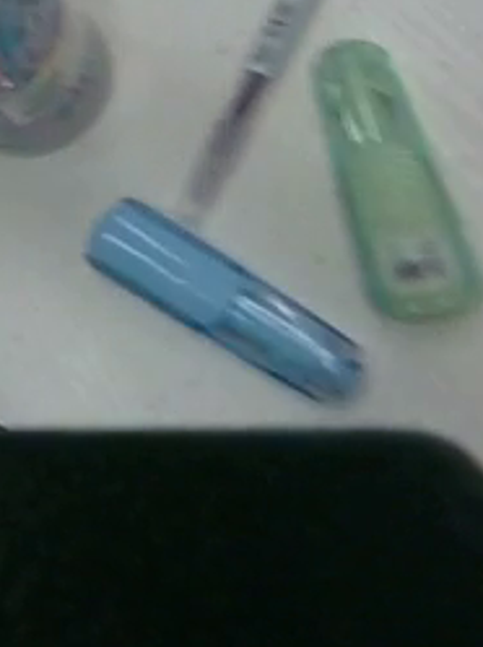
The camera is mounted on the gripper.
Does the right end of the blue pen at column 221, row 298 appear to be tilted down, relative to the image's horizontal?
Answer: yes
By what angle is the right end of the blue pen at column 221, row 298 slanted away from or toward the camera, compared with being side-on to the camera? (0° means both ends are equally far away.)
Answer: 16 deg toward the camera
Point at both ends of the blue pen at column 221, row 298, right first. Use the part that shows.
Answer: column 356, row 389 and column 101, row 216
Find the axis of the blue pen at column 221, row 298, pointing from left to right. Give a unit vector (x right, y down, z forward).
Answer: (0.79, 0.56, -0.24)
